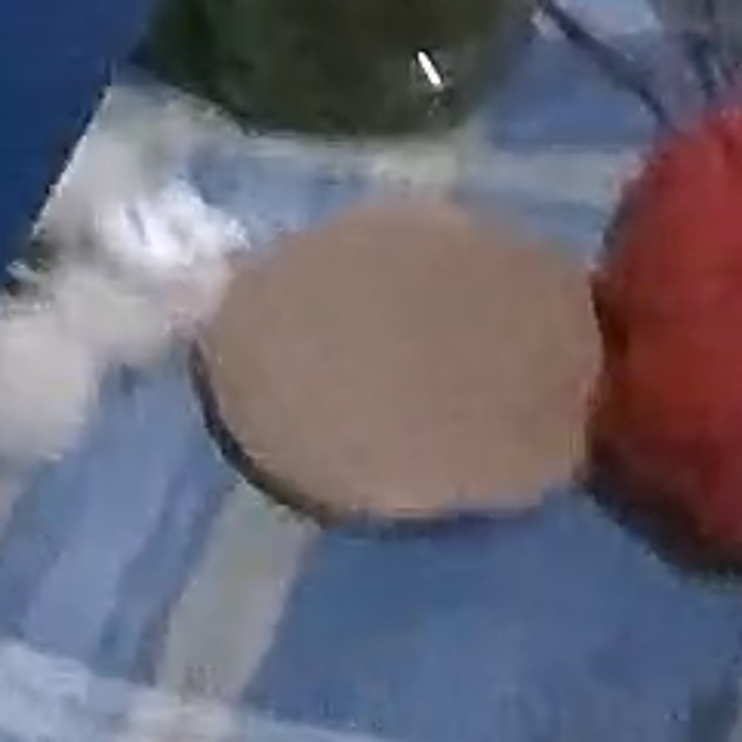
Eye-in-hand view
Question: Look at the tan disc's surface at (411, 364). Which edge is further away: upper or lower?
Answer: Upper

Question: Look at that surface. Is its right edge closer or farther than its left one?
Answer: Closer

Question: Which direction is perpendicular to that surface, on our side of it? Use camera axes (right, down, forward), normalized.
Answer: x=-0.16, y=-0.60, z=-0.78

